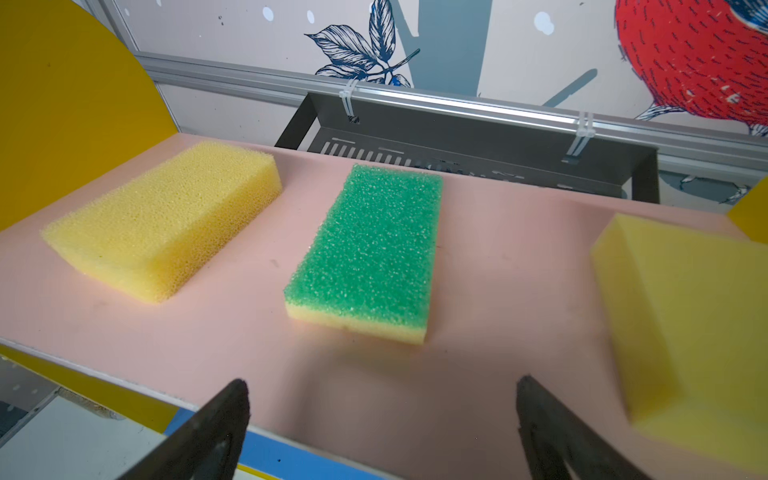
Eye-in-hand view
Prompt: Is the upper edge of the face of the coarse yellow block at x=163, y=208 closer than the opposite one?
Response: no

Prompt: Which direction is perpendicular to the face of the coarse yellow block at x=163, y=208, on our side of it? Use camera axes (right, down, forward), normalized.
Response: [0.02, -0.71, -0.70]

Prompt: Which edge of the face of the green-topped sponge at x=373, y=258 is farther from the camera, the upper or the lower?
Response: the upper edge

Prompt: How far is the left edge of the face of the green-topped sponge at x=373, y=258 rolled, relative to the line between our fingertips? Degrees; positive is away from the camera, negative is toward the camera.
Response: 0

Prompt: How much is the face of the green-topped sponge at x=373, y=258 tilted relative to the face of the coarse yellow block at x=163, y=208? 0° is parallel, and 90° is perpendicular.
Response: 1°

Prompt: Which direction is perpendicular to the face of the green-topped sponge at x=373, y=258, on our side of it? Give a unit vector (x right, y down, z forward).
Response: [0.00, -0.72, -0.70]

